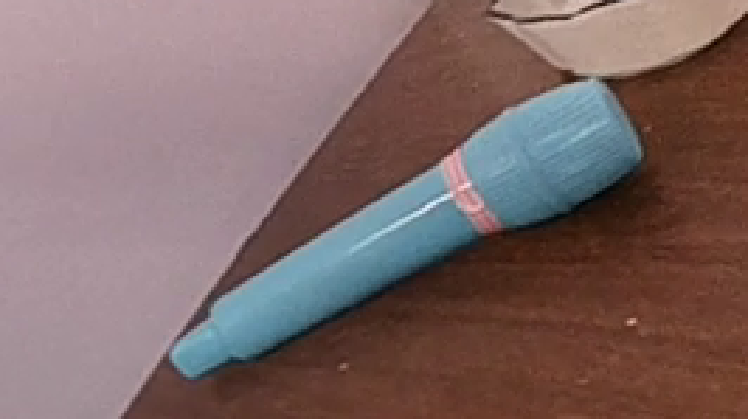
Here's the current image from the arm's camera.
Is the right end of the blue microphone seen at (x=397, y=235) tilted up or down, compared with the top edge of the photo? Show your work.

Ends: right (x=625, y=113); left (x=176, y=367)
Result: up

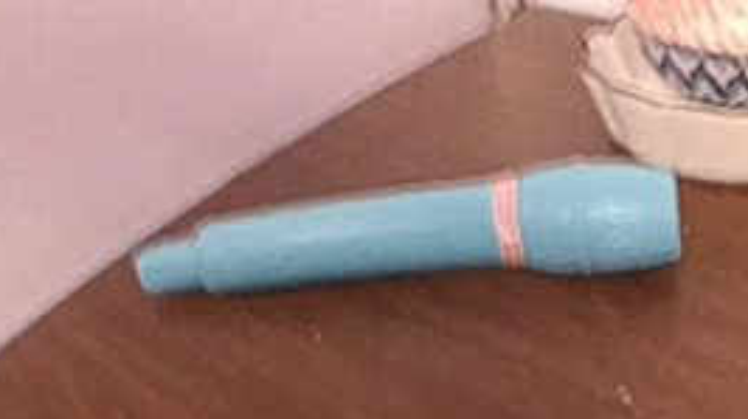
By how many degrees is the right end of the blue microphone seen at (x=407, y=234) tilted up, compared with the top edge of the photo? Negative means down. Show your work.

Ends: right (x=679, y=214); left (x=137, y=276)
Result: 7

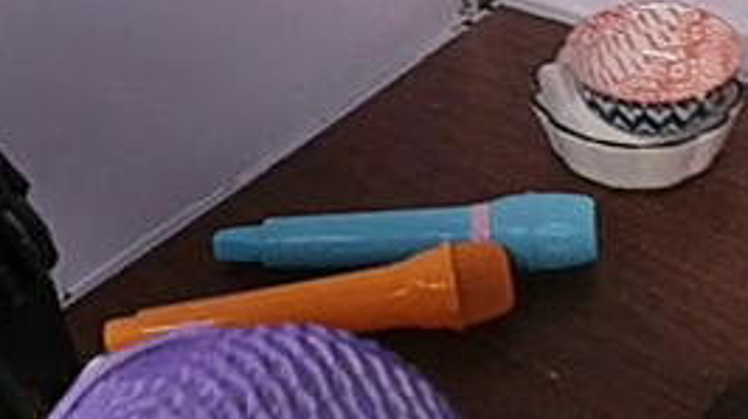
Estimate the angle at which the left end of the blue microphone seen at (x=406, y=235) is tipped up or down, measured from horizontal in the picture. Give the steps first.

Ends: left (x=214, y=248); right (x=597, y=218)
Result: 4 degrees down

